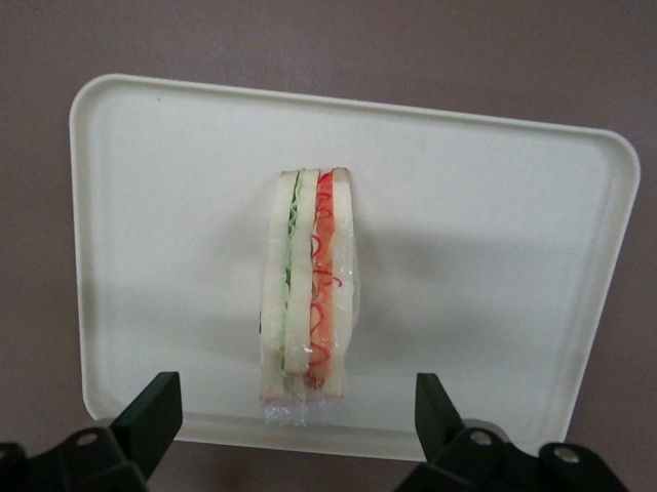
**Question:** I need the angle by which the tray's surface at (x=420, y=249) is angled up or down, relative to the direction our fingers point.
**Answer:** 4° down

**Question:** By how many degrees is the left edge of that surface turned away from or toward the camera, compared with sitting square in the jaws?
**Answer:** 0°

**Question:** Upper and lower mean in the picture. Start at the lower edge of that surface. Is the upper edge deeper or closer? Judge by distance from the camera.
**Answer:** closer

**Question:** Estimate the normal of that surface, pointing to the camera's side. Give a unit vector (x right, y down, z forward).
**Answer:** [0.00, 0.22, -0.98]

